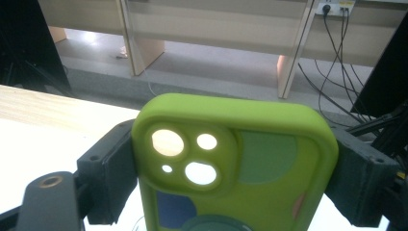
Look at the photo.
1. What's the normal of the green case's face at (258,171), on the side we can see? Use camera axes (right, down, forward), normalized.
x=-0.10, y=0.35, z=-0.93
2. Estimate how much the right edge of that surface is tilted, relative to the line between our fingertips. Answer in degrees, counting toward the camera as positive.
6
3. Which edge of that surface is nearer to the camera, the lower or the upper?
the upper edge
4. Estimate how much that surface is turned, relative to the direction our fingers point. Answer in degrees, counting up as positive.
-3
